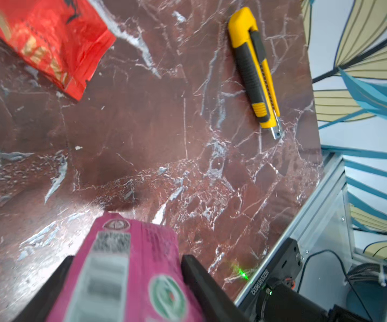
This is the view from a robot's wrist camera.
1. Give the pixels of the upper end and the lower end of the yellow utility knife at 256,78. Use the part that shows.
237,11 and 274,139
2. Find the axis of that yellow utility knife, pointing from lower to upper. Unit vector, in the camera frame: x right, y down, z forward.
(-0.38, -0.77, -0.51)
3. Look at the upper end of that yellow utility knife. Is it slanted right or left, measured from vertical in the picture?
left
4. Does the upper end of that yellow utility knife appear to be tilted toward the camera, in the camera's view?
yes
